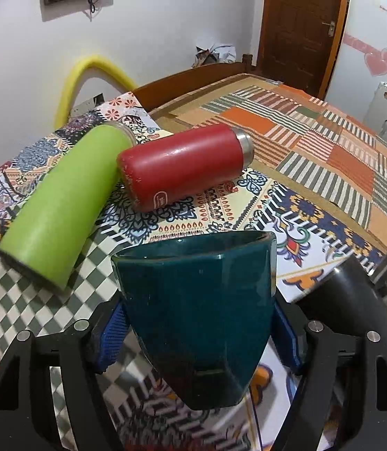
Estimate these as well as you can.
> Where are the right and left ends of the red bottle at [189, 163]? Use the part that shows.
[253, 143] and [126, 188]
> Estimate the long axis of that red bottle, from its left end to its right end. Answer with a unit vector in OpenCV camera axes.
[0.88, -0.40, 0.25]
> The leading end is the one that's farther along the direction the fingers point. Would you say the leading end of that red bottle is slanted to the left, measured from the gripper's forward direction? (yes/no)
no
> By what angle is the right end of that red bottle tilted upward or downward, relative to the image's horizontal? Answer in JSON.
{"direction": "up", "degrees": 19}
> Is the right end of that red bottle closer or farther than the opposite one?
farther
